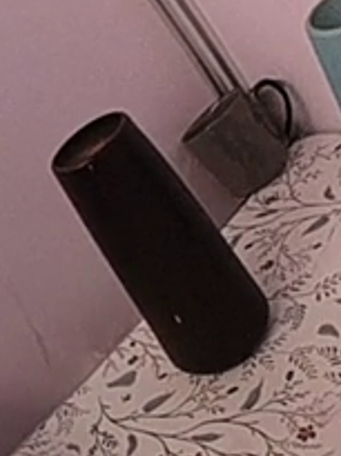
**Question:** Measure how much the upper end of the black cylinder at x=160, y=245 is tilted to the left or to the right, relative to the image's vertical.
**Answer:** left by 36 degrees

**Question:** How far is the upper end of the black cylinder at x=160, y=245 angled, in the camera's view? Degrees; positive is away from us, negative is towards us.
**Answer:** -26

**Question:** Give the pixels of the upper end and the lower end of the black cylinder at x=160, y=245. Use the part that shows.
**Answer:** x=75, y=133 and x=240, y=362

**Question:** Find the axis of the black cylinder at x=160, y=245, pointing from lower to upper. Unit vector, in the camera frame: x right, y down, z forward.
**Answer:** (-0.54, -0.74, -0.42)

